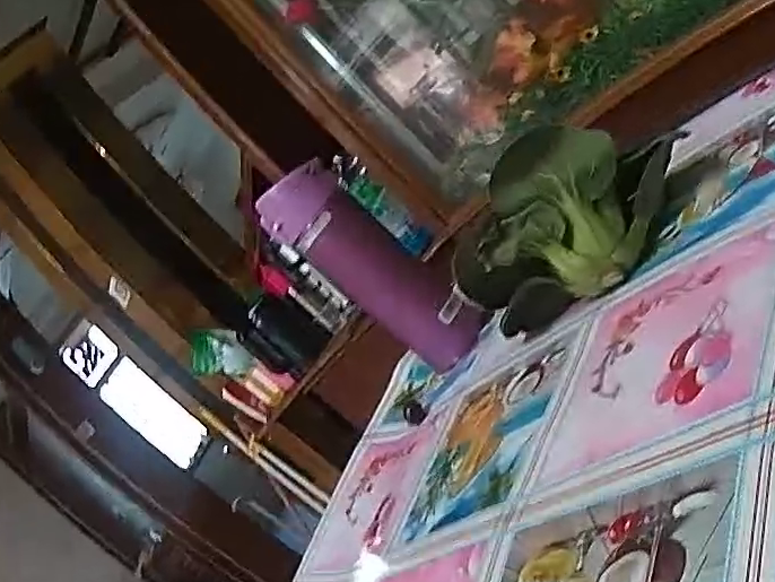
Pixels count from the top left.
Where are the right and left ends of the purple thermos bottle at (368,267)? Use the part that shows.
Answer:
(465,354) and (275,177)
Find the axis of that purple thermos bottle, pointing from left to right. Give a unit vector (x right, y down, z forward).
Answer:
x=0.75, y=0.65, z=0.08
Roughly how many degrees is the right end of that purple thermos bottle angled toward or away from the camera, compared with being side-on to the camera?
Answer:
Away by 2°
